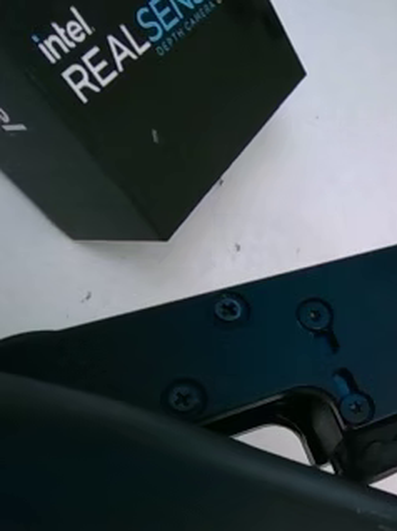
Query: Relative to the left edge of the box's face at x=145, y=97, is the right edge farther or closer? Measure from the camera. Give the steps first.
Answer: Normal (right, down, forward): [0.61, 0.02, -0.79]
Result: farther
